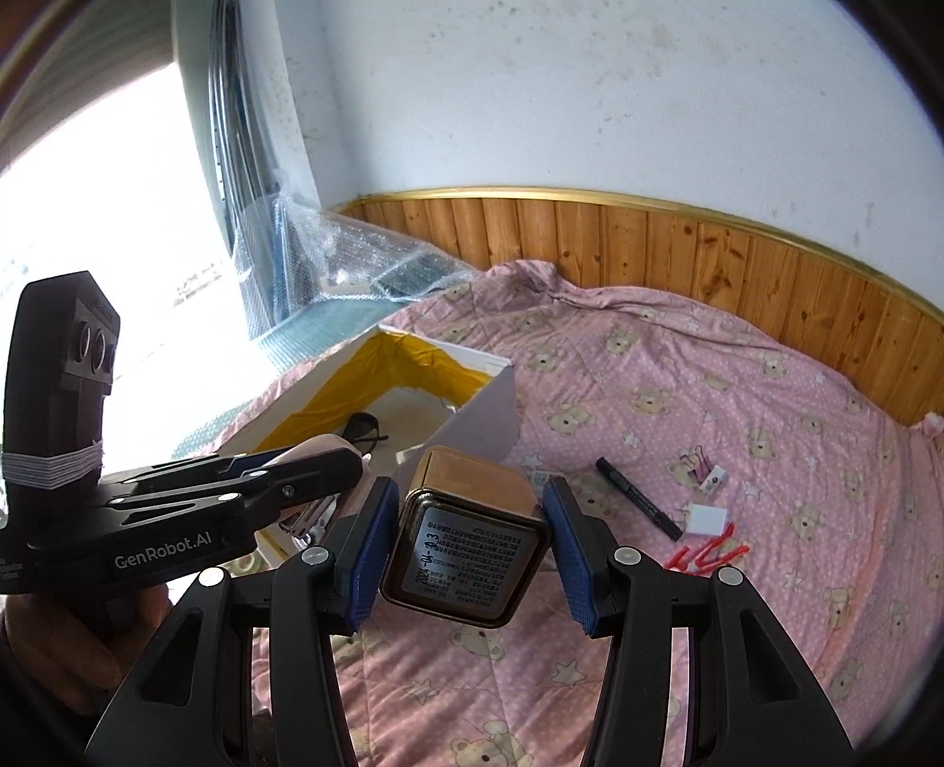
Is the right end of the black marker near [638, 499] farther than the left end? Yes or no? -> No
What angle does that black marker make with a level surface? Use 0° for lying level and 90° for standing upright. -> 1°
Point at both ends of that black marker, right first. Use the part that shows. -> [680, 538] and [596, 460]
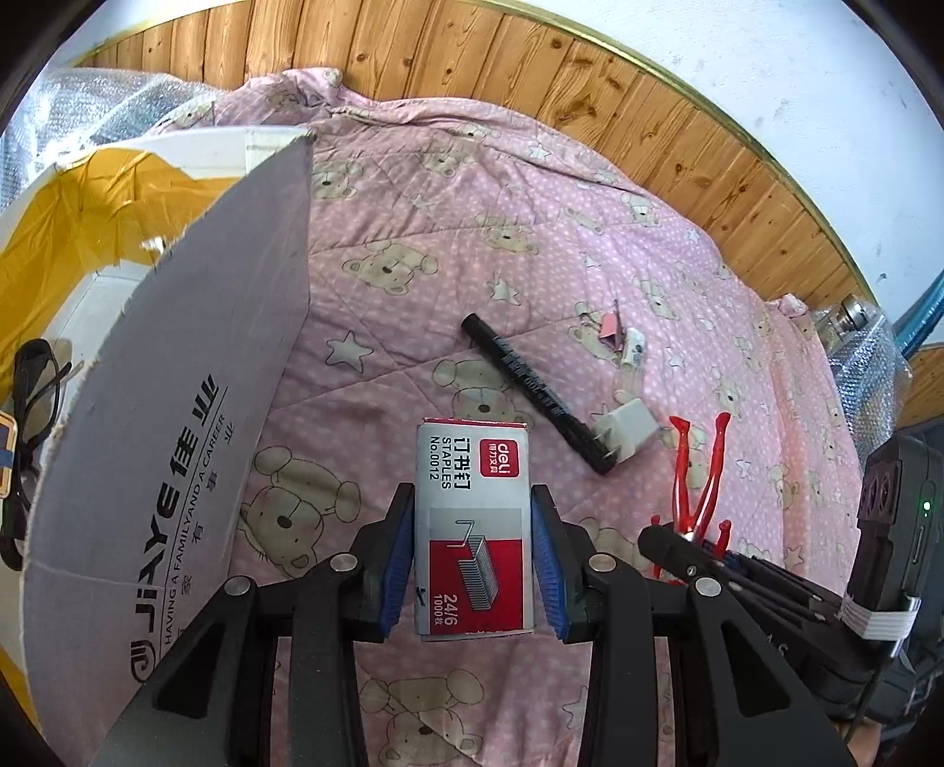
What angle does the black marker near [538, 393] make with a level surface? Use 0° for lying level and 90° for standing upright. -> 1°
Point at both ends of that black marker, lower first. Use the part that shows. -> [610, 470] and [464, 318]
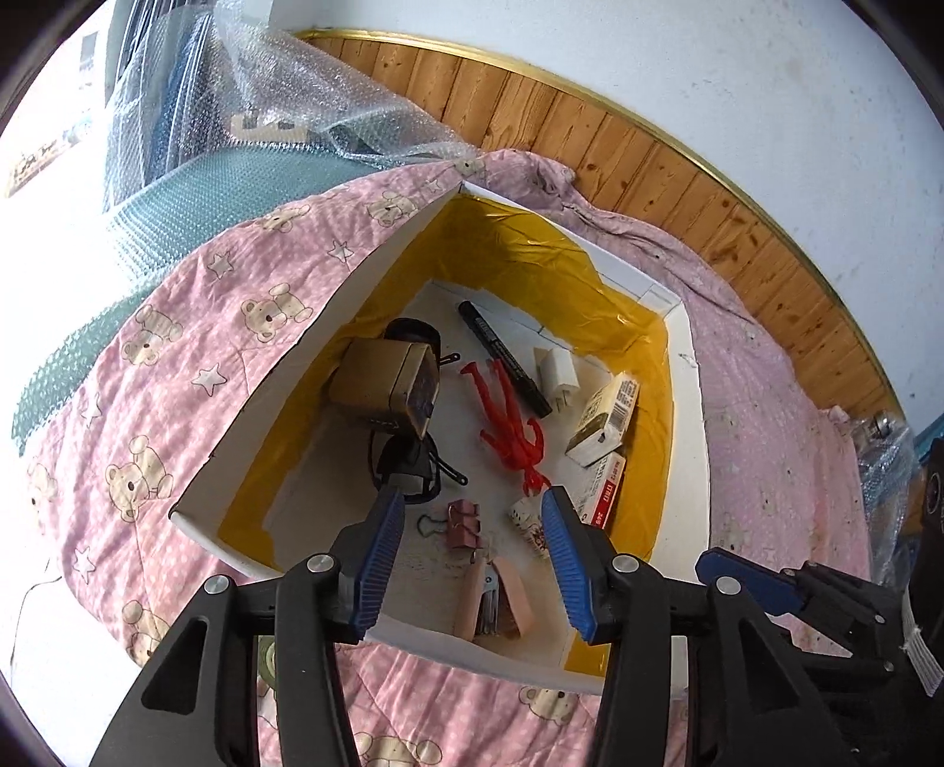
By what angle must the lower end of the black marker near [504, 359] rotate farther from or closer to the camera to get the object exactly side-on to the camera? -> Turn it farther from the camera by 20°
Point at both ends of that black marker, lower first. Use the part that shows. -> [546, 416] and [461, 302]
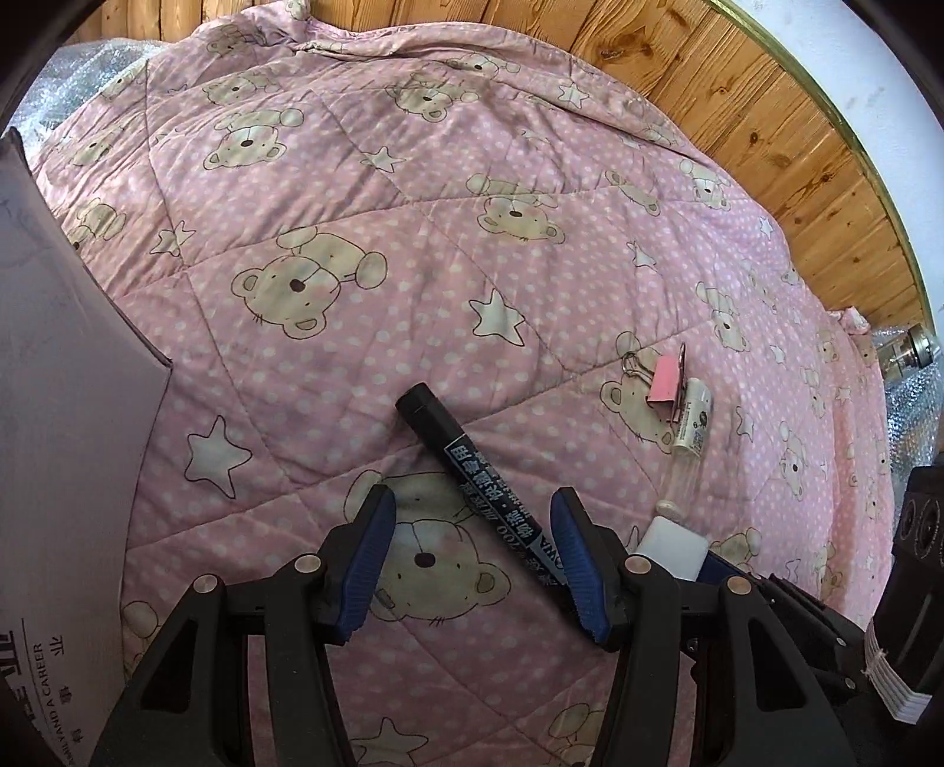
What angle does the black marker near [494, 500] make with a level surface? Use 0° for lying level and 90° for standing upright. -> 3°
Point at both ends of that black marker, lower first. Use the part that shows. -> [581, 608] and [409, 389]
